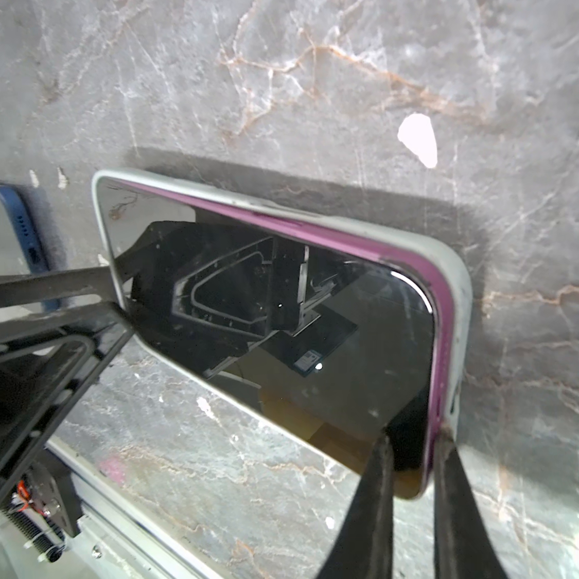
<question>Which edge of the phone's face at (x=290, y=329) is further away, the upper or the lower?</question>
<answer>Lower</answer>
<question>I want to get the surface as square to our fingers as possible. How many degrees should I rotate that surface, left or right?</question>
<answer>Turn it right by 28 deg</answer>
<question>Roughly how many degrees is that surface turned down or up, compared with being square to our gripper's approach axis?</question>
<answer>Up by 8 deg</answer>
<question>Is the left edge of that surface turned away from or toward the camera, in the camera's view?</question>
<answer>Away</answer>
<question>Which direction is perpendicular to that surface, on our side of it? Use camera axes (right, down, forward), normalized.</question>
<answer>[-0.71, 0.34, -0.61]</answer>
